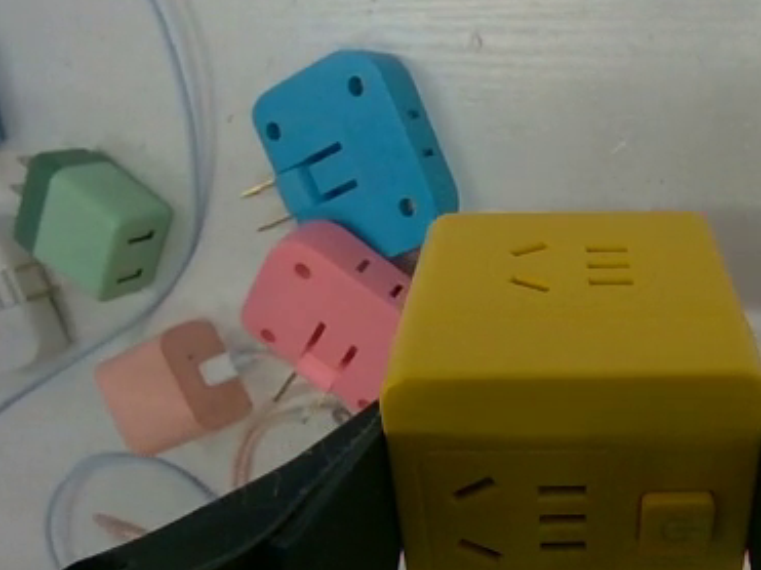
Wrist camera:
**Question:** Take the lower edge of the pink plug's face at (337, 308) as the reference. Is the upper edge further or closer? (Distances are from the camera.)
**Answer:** Closer.

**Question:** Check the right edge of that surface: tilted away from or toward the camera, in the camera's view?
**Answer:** Toward.

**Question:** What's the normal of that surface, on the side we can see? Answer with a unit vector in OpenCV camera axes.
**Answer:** (-0.50, 0.48, -0.72)

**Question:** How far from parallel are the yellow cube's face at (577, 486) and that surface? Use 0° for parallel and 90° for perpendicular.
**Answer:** 20 degrees.

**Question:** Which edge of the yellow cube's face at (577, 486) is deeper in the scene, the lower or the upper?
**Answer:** Lower.

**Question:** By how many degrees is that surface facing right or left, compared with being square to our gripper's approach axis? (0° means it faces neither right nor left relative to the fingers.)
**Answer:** 1 degree right.

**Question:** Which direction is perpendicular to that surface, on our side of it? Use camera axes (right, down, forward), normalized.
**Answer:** (-0.21, 0.40, -0.89)

